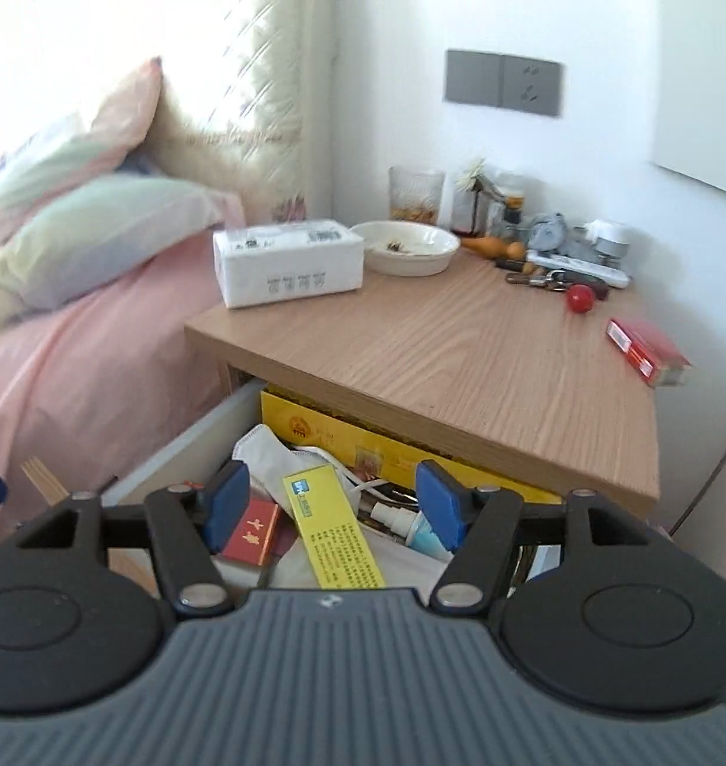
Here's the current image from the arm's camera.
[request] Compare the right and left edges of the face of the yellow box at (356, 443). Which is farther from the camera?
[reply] the left edge
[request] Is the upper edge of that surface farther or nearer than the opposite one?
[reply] nearer
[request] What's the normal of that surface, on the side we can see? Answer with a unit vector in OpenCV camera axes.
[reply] [-0.38, 0.47, -0.80]
